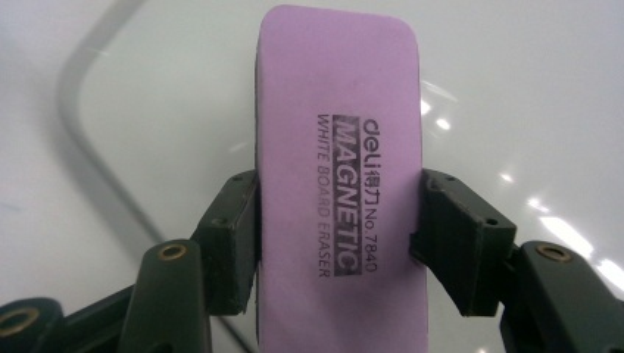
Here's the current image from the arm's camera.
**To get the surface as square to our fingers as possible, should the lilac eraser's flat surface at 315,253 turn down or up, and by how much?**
turn it 23° down

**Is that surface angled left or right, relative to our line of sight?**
right

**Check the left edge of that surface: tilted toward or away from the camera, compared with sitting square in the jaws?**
toward

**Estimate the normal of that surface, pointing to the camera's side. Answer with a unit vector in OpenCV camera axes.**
[0.17, -0.08, -0.98]

